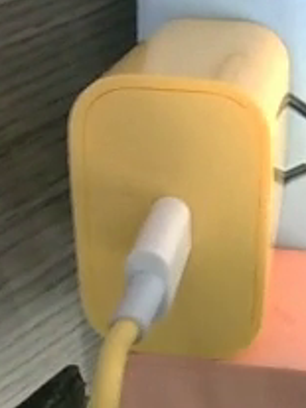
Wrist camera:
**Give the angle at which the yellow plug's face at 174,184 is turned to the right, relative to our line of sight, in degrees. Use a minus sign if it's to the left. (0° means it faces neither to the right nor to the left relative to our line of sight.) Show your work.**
Normal (right, down, forward): x=-0.18, y=0.34, z=-0.92
Result: -9

